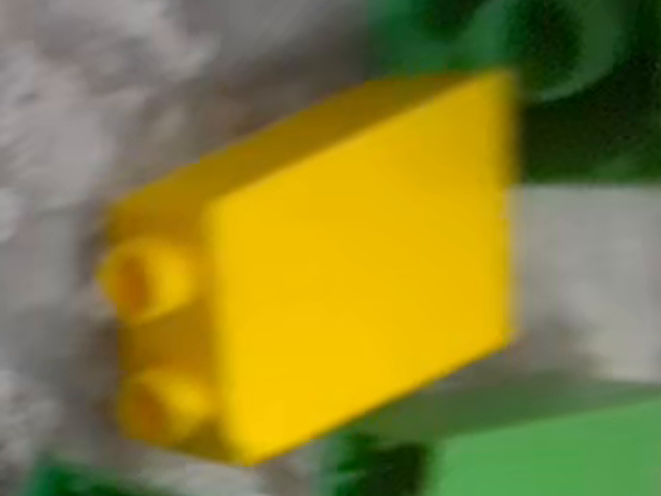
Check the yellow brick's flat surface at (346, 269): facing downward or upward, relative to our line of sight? Down
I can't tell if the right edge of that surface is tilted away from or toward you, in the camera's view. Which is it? Away
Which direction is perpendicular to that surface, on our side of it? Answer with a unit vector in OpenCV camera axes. x=0.75, y=0.13, z=-0.64
